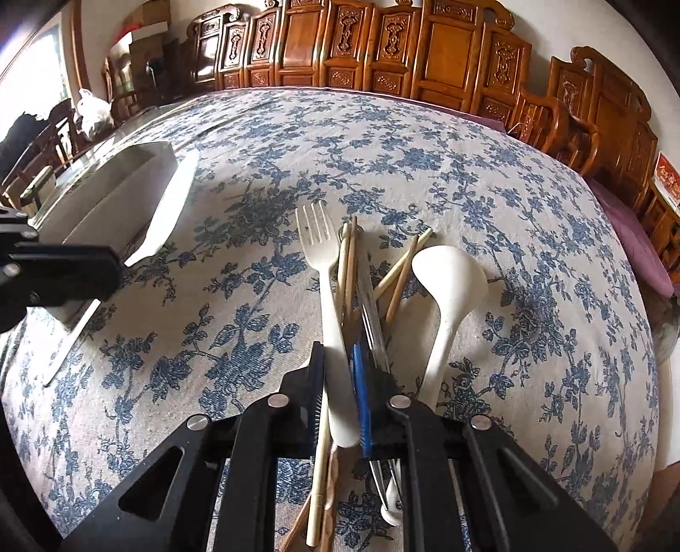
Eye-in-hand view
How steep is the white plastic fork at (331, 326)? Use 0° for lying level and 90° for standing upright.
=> 7 degrees
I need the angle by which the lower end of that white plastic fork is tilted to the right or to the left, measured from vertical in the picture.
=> right by 8 degrees
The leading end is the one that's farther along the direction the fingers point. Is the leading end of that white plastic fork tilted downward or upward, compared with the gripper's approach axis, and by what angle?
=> up by 32 degrees
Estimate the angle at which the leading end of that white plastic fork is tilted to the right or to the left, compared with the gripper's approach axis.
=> left by 8 degrees
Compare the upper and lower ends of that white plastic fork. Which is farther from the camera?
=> upper
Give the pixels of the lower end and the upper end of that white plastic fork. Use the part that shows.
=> (348, 447) and (316, 203)
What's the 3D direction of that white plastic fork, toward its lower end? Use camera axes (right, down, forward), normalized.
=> [0.13, 0.70, -0.70]
